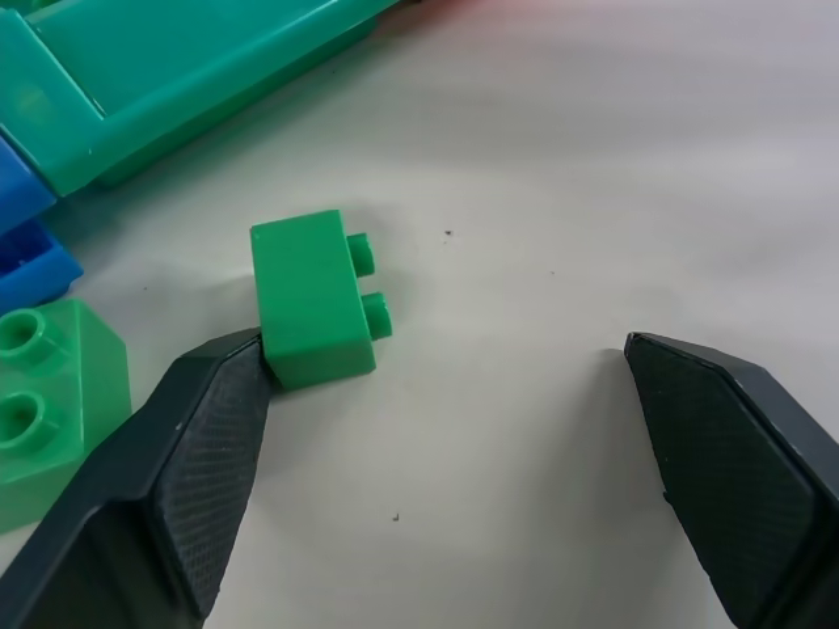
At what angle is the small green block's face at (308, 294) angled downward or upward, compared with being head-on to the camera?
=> 24 deg upward
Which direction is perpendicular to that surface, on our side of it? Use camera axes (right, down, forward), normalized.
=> (0.10, -0.36, -0.93)
